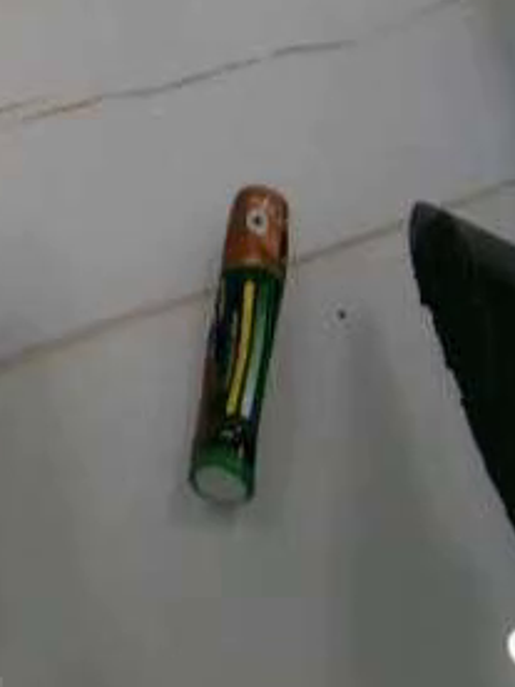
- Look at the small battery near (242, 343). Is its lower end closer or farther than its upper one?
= Closer
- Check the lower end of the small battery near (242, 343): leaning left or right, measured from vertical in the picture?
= Left
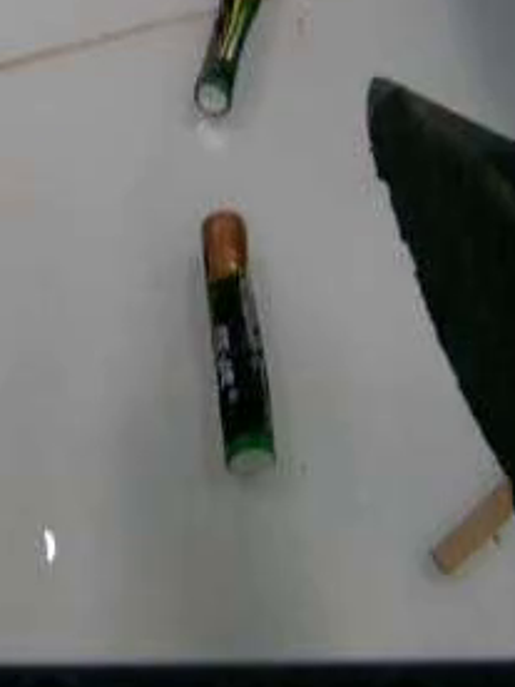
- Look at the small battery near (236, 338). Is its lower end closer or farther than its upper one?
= Closer
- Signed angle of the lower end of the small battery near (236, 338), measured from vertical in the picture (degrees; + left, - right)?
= -6
